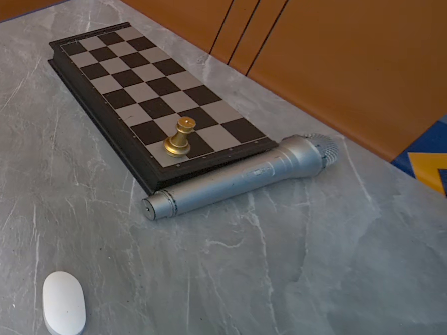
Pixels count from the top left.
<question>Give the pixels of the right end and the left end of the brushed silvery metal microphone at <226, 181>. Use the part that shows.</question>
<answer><335, 143> and <143, 211></answer>
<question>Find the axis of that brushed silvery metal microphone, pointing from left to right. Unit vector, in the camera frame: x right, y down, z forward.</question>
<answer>[0.74, -0.33, 0.59]</answer>
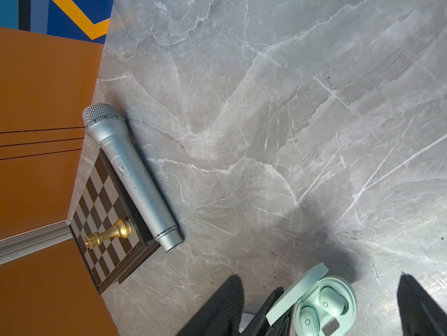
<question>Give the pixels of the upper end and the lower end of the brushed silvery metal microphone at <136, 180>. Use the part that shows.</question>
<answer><93, 103> and <173, 247></answer>
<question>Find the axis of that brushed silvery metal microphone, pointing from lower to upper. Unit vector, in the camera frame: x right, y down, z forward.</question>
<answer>[-0.49, -0.84, 0.23]</answer>
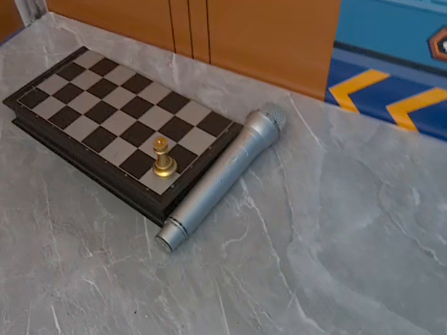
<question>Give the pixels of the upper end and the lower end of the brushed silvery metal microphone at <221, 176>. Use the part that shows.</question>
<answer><280, 107> and <162, 244></answer>
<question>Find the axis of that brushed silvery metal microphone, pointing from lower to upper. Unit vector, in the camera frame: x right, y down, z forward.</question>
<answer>[0.60, -0.64, 0.48]</answer>
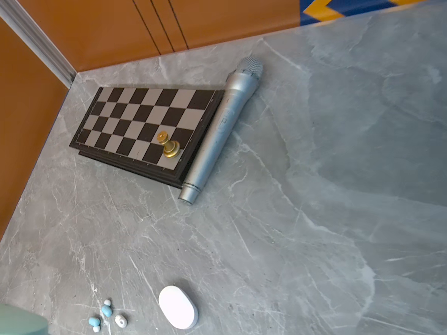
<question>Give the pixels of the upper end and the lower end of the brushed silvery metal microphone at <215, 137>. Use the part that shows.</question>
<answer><254, 57> and <184, 201></answer>
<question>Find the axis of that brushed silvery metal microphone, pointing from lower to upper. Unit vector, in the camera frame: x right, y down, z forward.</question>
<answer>[0.39, -0.87, 0.31]</answer>
